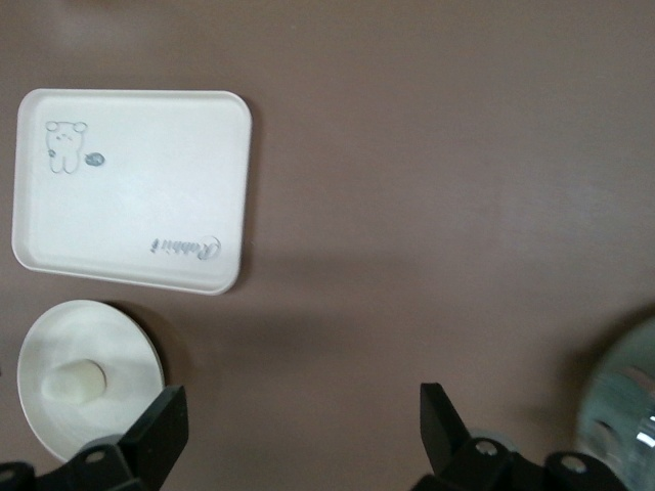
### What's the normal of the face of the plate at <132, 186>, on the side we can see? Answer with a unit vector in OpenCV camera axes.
x=-0.22, y=0.03, z=-0.97

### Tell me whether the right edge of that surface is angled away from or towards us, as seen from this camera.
Towards us

